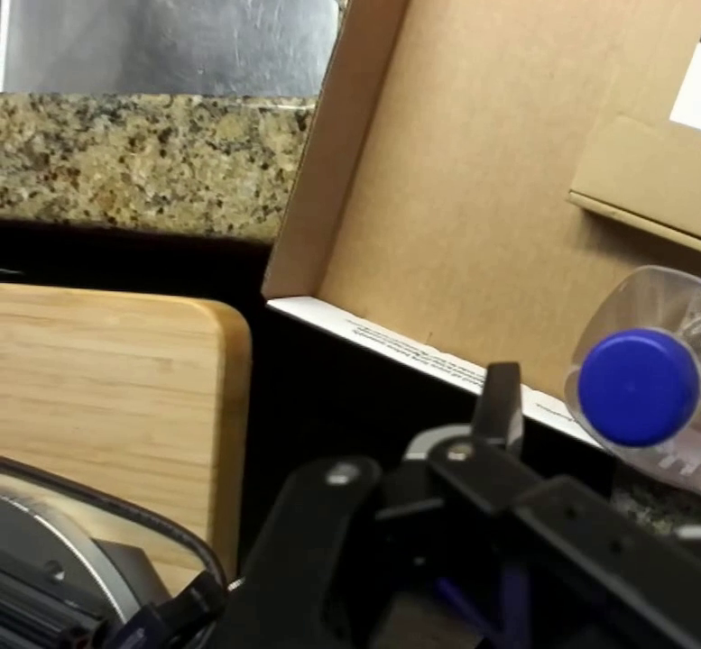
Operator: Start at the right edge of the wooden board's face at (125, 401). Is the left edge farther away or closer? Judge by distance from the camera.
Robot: farther away
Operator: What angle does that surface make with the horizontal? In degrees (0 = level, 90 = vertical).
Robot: 1 degree
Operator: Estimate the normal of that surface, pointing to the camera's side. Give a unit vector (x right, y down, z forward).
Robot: [-0.56, -0.01, -0.83]
